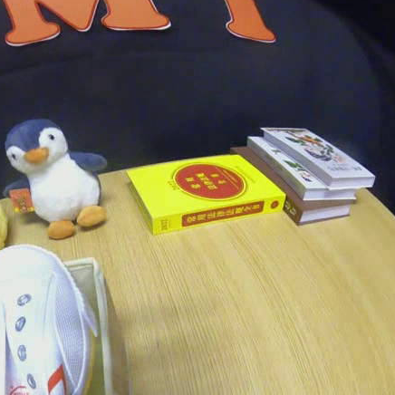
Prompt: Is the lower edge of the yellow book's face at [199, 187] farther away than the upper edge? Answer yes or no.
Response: no

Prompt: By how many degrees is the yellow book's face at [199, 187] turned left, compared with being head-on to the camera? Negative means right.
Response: -3

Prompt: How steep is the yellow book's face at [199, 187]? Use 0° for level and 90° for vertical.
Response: 2°

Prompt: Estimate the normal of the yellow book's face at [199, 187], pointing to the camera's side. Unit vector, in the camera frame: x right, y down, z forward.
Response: (0.03, -0.82, -0.57)

